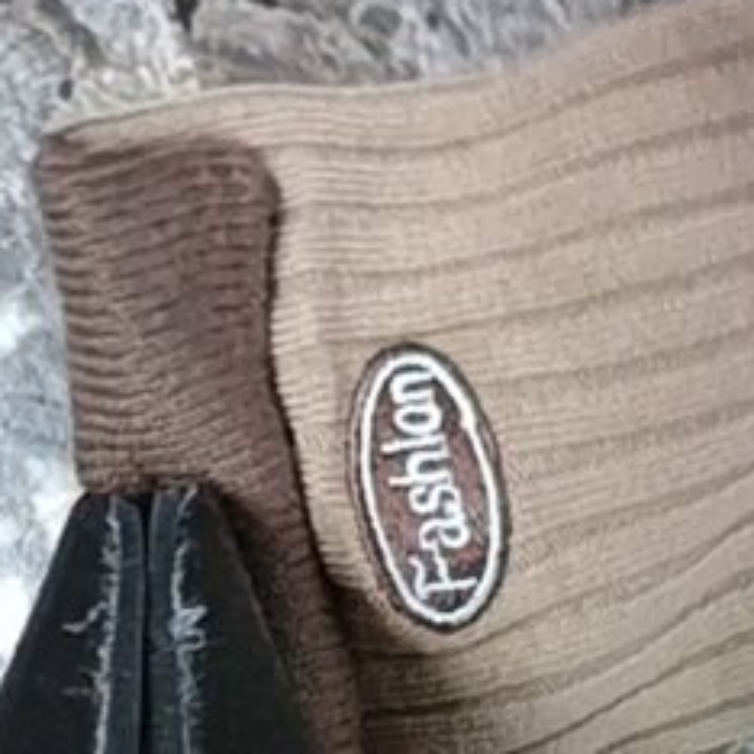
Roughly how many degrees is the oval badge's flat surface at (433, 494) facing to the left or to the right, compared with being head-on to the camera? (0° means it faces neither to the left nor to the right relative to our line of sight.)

right by 4 deg

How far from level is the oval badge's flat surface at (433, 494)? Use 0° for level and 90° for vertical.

7 deg

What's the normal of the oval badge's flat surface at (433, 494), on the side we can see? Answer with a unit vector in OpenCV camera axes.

[0.02, -0.14, -0.99]

